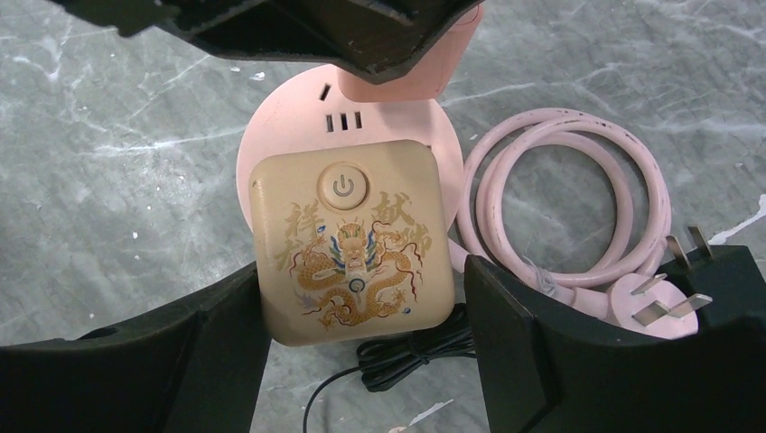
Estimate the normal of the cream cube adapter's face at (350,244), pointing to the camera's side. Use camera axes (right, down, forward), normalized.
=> [0.03, -0.04, -1.00]
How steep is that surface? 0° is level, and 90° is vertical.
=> 2°
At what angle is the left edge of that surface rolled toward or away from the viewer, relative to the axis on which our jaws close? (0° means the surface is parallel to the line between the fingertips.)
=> Toward by 3°
